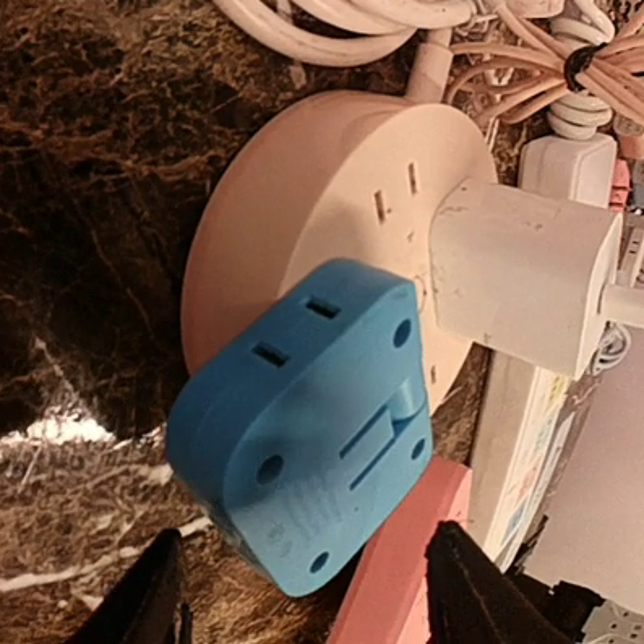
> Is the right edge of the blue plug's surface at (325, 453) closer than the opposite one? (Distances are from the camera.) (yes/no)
no
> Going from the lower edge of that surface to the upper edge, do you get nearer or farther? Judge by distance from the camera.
nearer
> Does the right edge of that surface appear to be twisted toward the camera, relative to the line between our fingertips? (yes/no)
no
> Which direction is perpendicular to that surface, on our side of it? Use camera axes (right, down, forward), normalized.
(0.73, 0.33, -0.59)
